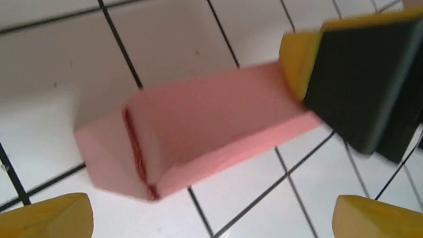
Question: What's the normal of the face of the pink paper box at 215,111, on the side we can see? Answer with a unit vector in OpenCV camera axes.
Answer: x=0.37, y=-0.53, z=-0.76

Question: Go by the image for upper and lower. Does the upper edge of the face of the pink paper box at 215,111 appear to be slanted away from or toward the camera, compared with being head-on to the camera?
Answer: Away.

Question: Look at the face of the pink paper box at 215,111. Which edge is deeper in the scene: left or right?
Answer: Right.

